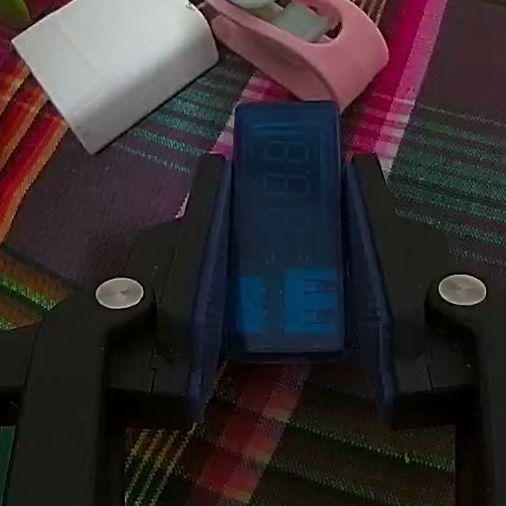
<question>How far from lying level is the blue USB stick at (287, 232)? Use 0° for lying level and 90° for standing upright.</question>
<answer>5 degrees.</answer>
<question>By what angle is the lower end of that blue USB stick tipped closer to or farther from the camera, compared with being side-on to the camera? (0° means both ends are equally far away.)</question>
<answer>15 degrees closer.</answer>
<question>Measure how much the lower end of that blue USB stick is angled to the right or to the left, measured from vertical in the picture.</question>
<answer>2 degrees right.</answer>
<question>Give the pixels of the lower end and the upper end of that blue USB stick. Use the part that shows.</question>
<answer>(292, 360) and (282, 103)</answer>
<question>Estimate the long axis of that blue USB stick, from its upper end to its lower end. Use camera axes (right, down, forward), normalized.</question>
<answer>(0.01, 0.97, -0.22)</answer>
